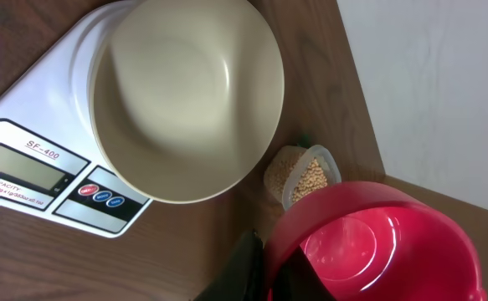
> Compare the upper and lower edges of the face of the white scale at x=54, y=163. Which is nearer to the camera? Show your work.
Normal (right, down, forward): [0.60, 0.39, -0.70]
Result: upper
